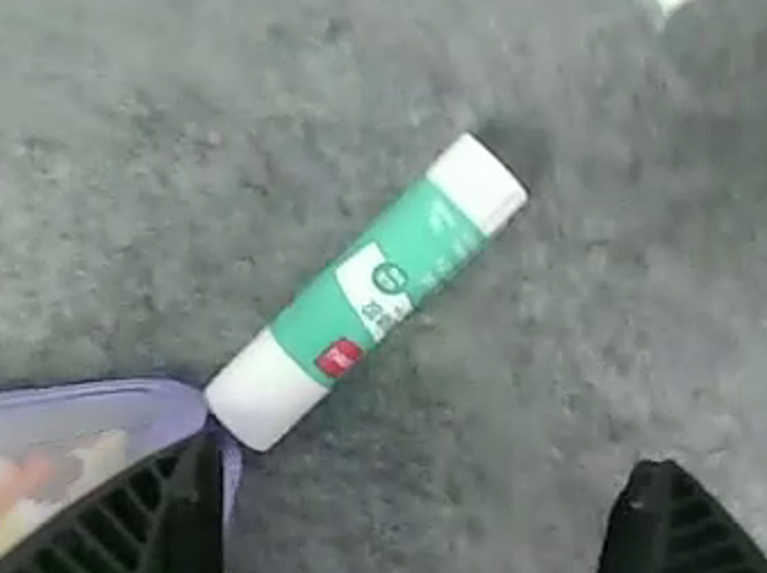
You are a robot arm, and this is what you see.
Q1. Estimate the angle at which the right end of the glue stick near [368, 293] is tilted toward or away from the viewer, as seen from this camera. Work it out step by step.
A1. Ends: right [511, 156]; left [228, 427]
Axis, left to right (right, down, forward): x=0.72, y=-0.69, z=-0.05
Result: 4° toward

